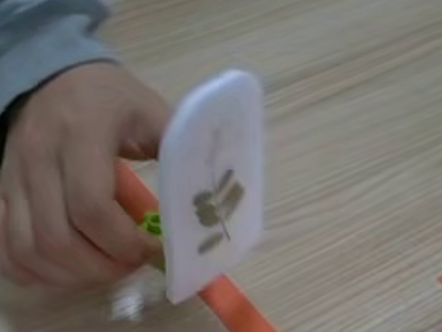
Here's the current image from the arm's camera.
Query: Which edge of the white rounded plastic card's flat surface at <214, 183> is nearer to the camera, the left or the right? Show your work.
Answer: Normal (right, down, forward): x=0.78, y=0.32, z=-0.54
Result: Left.
